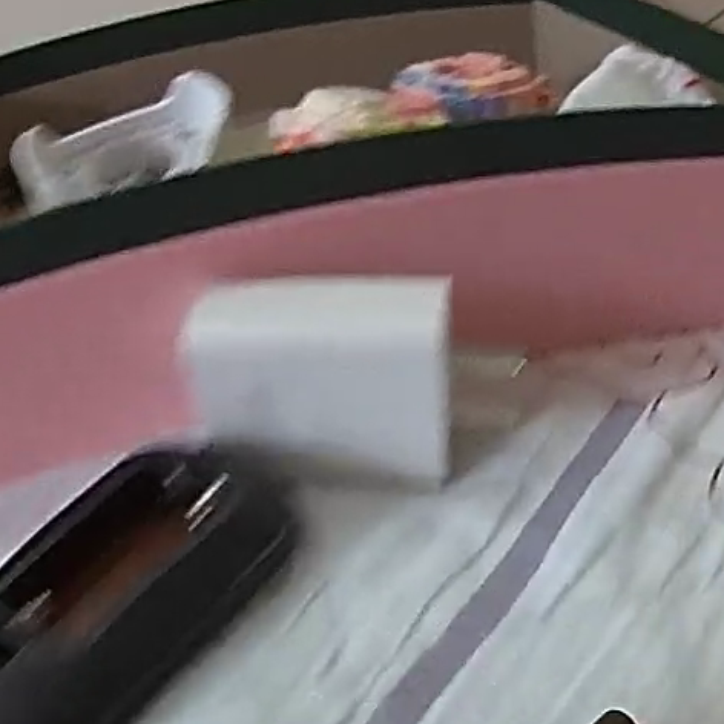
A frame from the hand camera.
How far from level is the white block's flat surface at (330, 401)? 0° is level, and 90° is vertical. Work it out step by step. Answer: Normal (right, down, forward): x=-0.13, y=0.50, z=-0.85
Up: x=-0.10, y=-0.84, z=-0.53
Result: 88 degrees.
